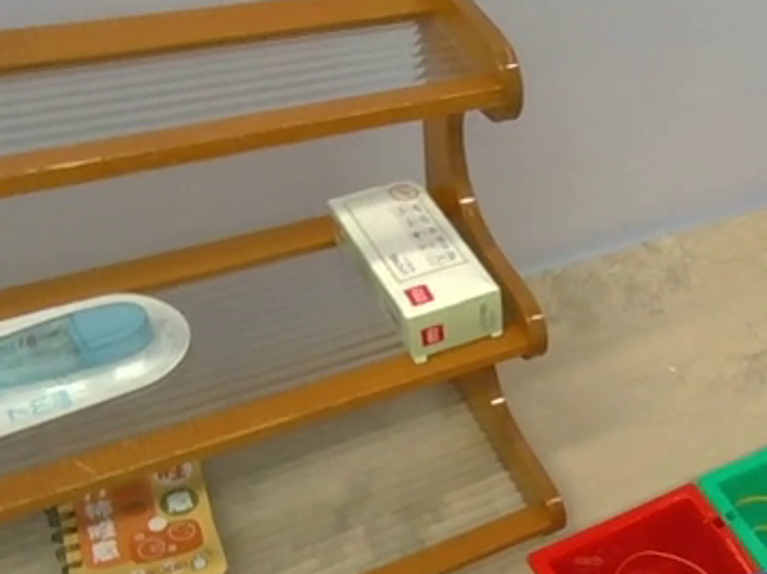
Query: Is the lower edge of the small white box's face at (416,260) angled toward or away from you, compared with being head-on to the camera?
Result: Toward me.
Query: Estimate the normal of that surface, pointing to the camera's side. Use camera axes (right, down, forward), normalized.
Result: (-0.10, -0.74, -0.67)
